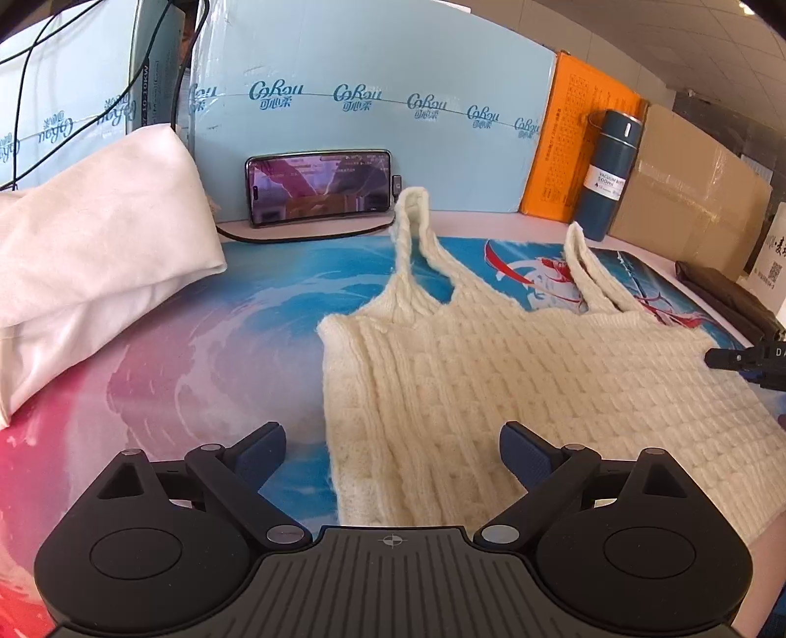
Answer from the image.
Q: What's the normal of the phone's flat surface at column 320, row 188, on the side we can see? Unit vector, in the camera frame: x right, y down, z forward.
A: [0.47, 0.38, -0.79]
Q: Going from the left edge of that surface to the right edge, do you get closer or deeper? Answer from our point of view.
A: deeper
